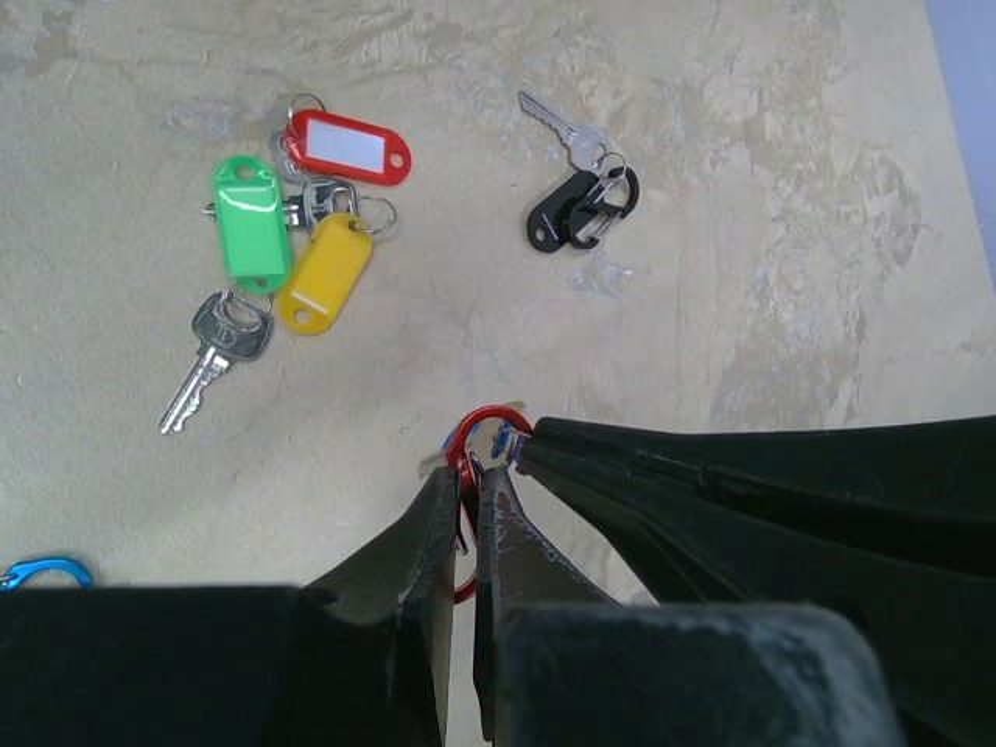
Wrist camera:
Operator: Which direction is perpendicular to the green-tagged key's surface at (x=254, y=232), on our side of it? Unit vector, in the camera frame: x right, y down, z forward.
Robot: (0.42, -0.04, -0.91)
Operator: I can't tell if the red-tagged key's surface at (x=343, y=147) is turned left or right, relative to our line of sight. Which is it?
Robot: Right
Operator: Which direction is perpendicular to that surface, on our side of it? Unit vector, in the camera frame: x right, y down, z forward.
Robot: (0.51, 0.00, -0.86)
